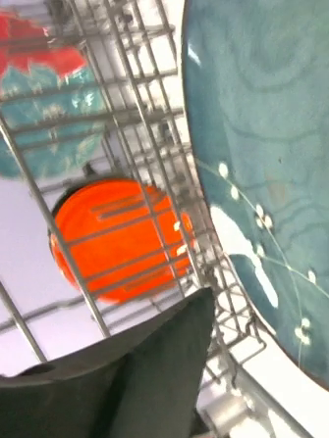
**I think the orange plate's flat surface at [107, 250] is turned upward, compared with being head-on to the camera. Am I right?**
no

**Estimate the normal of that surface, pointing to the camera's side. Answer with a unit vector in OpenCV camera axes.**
x=0.11, y=0.29, z=-0.95

